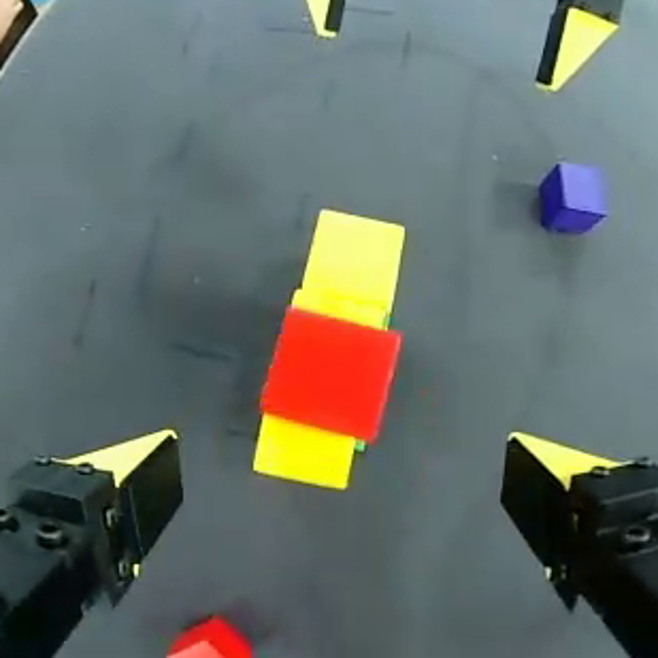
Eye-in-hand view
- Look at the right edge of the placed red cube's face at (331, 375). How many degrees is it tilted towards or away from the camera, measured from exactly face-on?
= away by 1°
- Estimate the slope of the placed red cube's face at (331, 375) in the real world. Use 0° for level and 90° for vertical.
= 1°
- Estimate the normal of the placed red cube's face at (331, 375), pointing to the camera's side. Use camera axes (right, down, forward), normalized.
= [0.01, -0.17, -0.99]
